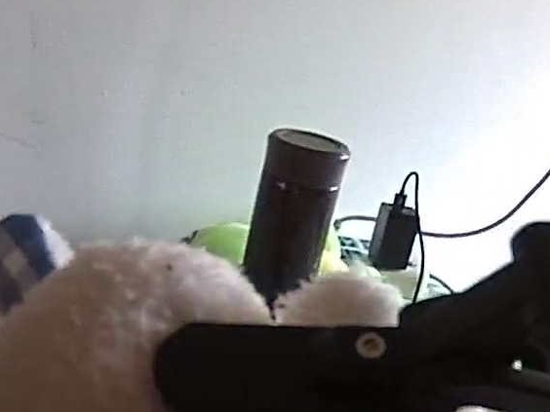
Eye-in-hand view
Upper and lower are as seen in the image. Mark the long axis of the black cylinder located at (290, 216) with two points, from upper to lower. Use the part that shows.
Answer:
(313, 133) and (269, 301)
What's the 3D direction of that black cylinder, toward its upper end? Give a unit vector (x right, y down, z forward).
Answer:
[0.23, -0.92, -0.31]
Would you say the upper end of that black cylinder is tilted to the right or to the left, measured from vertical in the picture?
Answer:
to the right
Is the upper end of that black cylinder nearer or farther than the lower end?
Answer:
nearer
